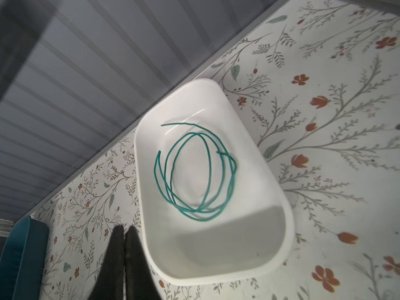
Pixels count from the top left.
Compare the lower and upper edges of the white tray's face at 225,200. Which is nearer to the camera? the lower edge
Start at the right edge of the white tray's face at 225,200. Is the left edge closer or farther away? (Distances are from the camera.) farther away
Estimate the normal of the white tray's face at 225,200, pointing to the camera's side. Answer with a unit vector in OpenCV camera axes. (-0.44, -0.38, -0.81)
